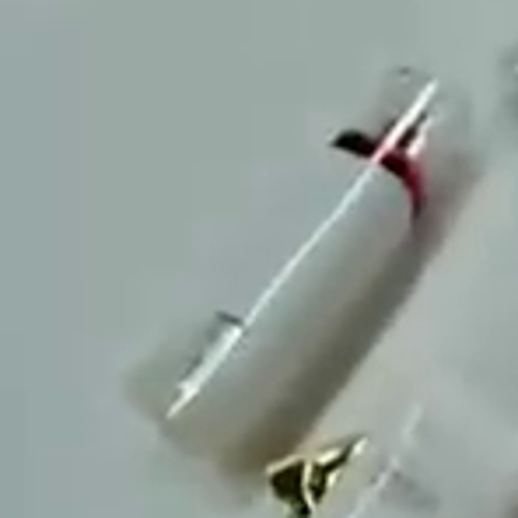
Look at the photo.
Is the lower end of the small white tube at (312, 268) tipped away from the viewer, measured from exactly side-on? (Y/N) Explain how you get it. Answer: Ends: lower (181, 446); upper (439, 85)
Axis, upper to lower (right, down, forward): x=-0.58, y=0.77, z=-0.26
Result: N
